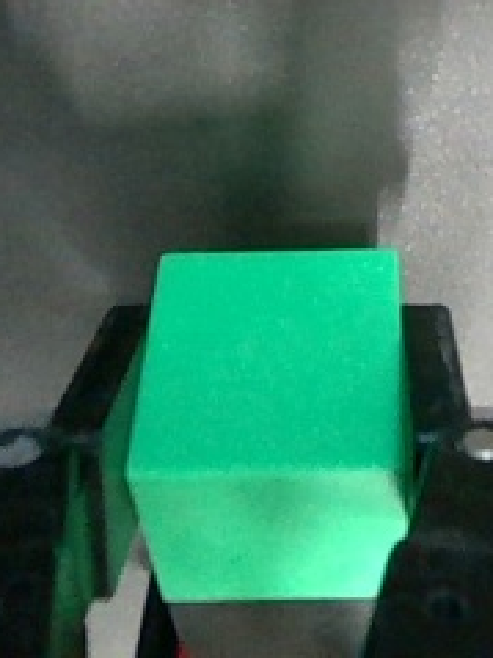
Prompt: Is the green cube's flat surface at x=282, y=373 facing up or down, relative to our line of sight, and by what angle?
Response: up by 35°

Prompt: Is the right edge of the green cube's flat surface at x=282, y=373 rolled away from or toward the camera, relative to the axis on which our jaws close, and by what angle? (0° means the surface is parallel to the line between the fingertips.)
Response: away by 1°

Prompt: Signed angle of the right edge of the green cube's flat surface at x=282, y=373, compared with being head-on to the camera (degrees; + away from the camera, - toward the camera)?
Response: -3

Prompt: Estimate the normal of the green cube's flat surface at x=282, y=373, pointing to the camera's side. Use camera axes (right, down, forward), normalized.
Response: (-0.06, -0.60, -0.79)

